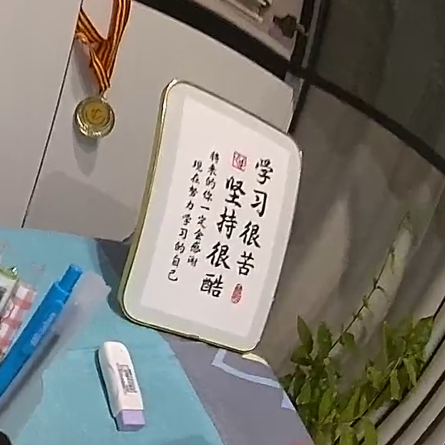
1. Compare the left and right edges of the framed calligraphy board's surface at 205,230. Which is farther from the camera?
the right edge
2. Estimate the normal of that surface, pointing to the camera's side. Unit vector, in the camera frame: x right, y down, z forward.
(0.55, 0.05, -0.83)
